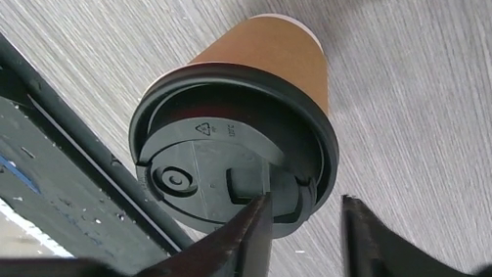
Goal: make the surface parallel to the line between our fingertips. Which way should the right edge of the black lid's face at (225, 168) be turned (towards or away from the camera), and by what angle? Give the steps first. Normal (right, down, forward): [-0.24, 0.62, -0.74]
Line between the fingertips: [0.98, 0.00, -0.17]
Result: Turn it away from the camera by 6°
